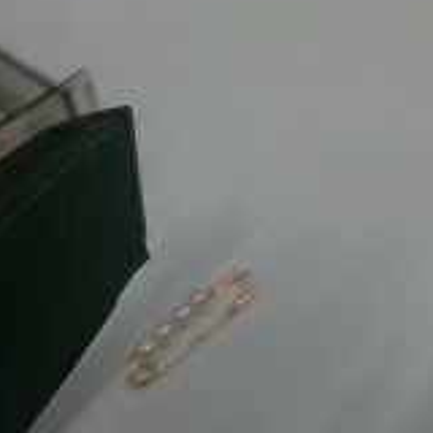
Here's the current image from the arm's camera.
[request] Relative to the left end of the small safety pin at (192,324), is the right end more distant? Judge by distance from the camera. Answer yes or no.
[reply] Yes
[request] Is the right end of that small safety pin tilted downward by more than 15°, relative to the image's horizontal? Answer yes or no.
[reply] No
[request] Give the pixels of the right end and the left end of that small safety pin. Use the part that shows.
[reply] (253,275) and (125,379)
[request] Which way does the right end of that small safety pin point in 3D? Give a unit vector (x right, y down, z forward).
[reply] x=0.78, y=-0.56, z=0.27
